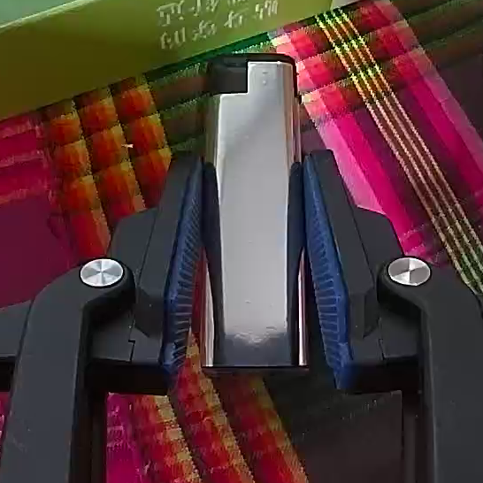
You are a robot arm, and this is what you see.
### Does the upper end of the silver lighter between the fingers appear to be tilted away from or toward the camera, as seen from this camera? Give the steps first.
Ends: upper column 249, row 55; lower column 256, row 372
Axis, lower to upper (right, down, forward): (-0.01, -0.95, 0.32)
Result: away from the camera

